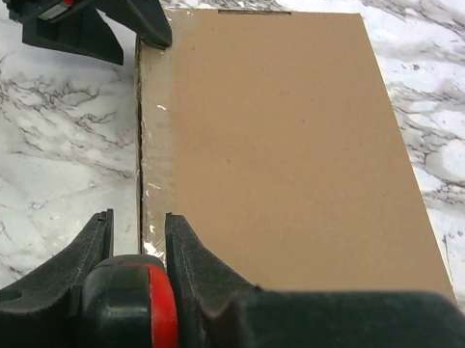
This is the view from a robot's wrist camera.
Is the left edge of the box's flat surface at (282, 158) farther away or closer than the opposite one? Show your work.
Normal (right, down, forward): [0.21, -0.38, -0.90]
Result: closer
